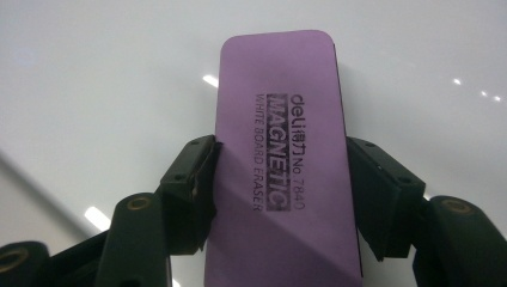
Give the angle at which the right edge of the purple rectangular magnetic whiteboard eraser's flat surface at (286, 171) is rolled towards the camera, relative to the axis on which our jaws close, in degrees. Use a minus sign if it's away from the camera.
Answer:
7
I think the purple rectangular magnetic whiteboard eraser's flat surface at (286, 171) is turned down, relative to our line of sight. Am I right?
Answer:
No
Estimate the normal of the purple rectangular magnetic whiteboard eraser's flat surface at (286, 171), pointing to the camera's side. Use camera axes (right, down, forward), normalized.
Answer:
(-0.12, -0.33, -0.94)
